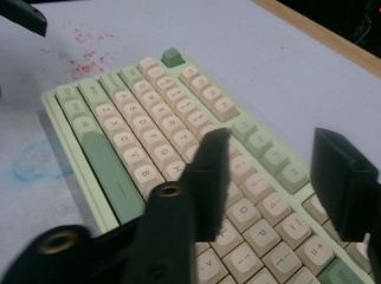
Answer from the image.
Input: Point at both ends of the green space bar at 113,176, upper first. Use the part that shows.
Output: 89,132 and 135,217
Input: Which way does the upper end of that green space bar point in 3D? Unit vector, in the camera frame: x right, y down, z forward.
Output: x=-0.50, y=-0.63, z=0.60
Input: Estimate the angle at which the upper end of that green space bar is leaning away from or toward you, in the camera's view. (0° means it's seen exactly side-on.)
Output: 40° away
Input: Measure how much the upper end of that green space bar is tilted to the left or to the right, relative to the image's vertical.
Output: 28° left
